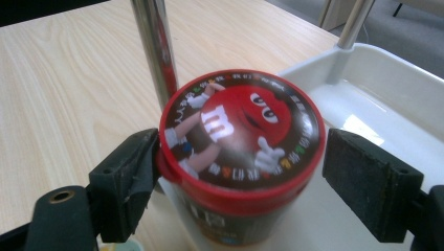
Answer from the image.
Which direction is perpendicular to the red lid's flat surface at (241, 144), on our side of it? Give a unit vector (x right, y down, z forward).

[0.02, -0.61, -0.79]

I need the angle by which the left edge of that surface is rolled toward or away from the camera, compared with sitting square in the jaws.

0 deg

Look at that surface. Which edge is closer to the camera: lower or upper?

the lower edge

